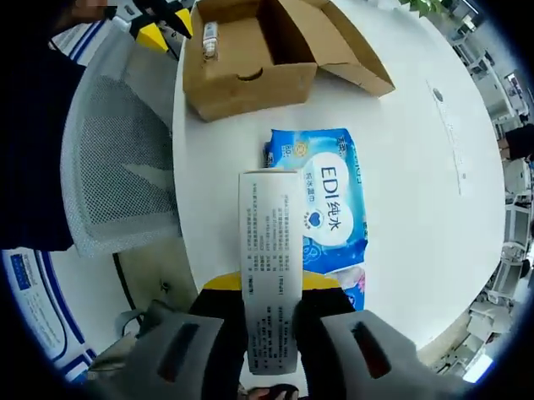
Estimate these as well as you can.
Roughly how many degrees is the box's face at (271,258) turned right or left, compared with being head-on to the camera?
Left by 1°
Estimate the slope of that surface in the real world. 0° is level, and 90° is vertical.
5°
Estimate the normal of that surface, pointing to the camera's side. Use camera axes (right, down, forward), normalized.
(-0.04, -0.10, -0.99)
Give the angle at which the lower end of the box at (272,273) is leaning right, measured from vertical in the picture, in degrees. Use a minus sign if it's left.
0
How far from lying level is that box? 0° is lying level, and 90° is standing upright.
5°
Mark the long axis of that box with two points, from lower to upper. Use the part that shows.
(271,374) and (272,169)
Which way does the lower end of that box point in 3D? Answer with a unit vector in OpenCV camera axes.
(0.00, 1.00, -0.10)
